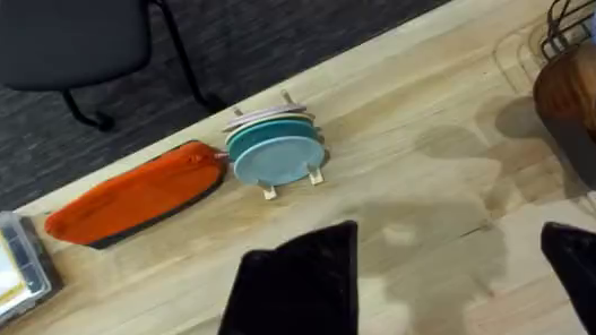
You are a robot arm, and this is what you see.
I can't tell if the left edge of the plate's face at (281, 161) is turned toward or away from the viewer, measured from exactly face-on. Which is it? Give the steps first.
Normal (right, down, forward): (0.24, 0.83, -0.50)
Result: toward
